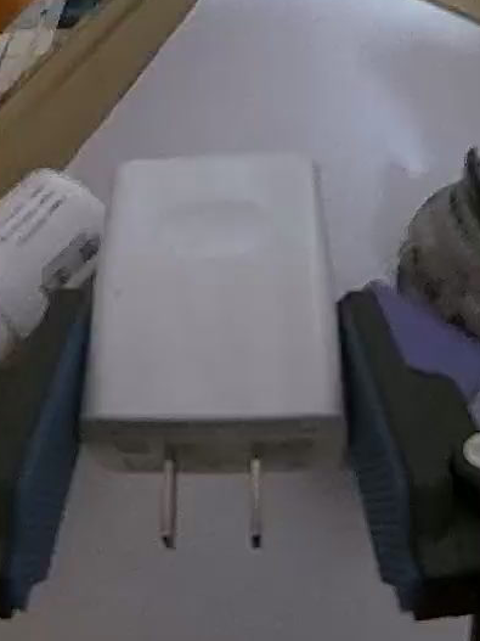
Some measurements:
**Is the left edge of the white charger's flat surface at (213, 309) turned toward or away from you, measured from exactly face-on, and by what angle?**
0 degrees

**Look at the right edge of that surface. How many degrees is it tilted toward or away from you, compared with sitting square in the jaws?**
1 degree toward me

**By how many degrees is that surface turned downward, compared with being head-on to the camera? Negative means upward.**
-31

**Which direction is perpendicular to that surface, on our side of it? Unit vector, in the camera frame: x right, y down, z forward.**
(0.02, -0.51, -0.86)

